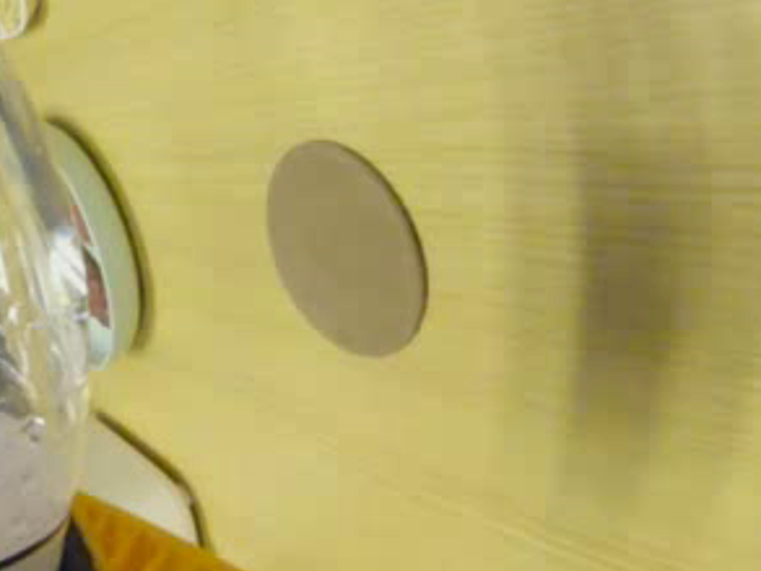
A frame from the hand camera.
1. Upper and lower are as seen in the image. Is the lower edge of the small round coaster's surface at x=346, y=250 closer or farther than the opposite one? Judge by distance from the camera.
farther
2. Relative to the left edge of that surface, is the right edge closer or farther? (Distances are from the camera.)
closer
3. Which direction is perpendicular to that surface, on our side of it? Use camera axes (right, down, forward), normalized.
x=-0.71, y=0.35, z=-0.61
